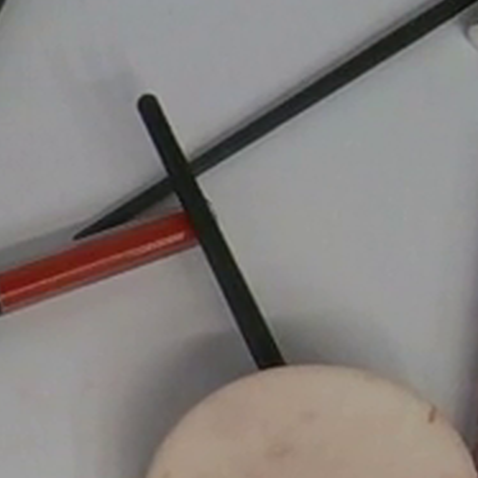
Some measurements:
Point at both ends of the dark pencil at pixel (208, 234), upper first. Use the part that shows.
(143, 96) and (272, 369)

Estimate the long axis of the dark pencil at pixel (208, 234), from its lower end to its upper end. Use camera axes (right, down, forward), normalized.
[-0.44, -0.90, 0.08]

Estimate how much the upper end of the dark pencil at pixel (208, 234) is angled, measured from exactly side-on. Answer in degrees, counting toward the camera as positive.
-6

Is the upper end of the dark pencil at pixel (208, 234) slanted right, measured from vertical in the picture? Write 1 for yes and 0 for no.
0

